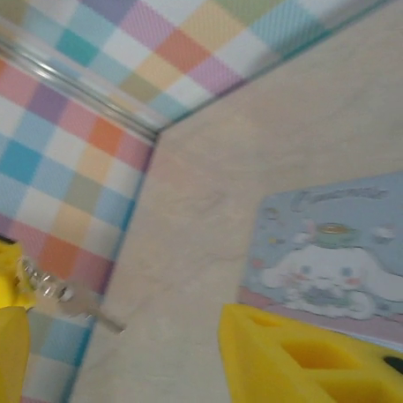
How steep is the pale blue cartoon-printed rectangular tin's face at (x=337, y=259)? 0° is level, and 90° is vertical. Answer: 1°
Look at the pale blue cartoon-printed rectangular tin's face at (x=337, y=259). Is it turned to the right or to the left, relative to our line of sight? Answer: left
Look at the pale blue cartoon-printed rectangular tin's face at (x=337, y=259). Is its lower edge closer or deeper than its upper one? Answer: closer
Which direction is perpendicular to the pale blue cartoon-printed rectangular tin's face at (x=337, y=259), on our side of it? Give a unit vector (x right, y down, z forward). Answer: [-0.74, -0.40, -0.54]
